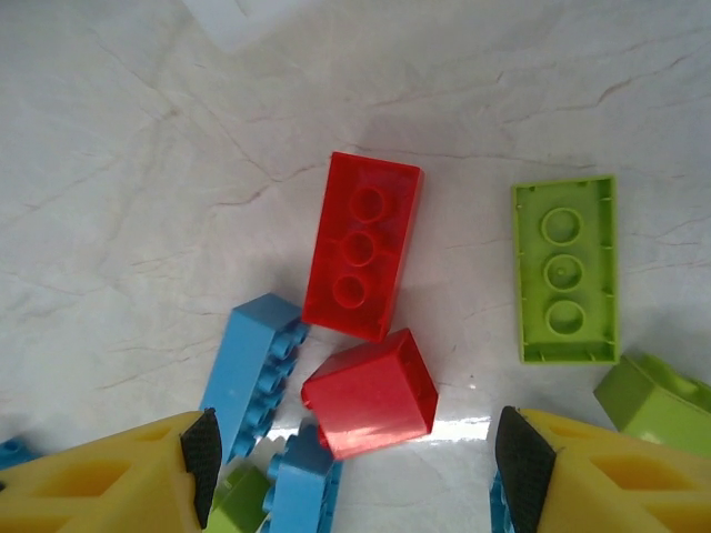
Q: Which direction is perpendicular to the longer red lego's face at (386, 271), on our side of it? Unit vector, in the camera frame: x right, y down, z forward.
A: x=-0.26, y=0.11, z=-0.96
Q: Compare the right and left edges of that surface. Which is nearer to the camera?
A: Right.
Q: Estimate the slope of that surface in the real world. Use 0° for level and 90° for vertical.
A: 1°.
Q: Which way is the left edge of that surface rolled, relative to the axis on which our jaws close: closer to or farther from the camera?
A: Farther.
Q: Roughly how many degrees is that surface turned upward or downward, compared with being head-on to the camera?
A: Down by 7°.
